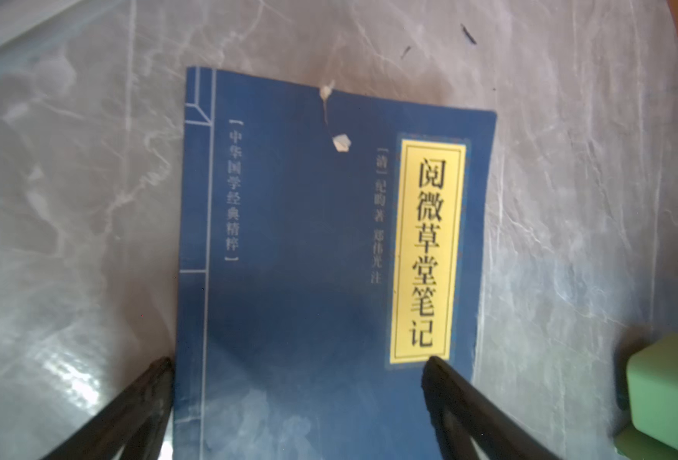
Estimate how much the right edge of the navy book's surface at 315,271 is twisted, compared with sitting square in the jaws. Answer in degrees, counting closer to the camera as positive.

-14

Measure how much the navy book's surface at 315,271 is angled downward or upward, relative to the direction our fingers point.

up by 25°

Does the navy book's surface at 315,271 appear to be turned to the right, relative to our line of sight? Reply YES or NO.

YES

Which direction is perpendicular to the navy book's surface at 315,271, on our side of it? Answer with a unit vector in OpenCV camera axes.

(0.39, 0.05, -0.92)

